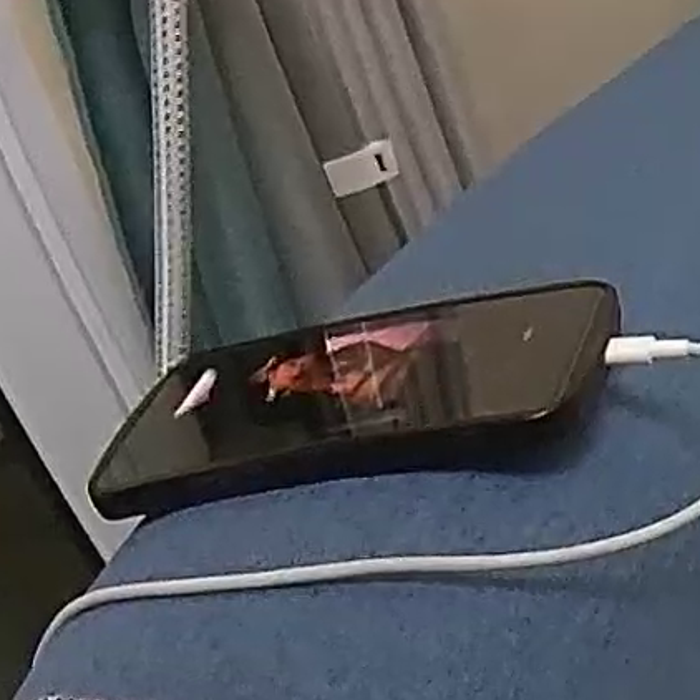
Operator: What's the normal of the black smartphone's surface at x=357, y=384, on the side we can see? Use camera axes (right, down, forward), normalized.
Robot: x=-0.34, y=-0.83, z=-0.44
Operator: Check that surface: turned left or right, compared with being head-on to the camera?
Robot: left
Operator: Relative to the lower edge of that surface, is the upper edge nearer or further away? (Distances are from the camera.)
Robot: further away
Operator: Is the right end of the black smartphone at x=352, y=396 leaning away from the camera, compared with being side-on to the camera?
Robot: no
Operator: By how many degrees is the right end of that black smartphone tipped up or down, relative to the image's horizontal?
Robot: 13° up
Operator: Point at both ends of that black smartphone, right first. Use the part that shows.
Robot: x=624, y=345 and x=87, y=467
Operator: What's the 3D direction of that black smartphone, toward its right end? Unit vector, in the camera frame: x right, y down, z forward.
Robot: x=0.91, y=-0.17, z=-0.38
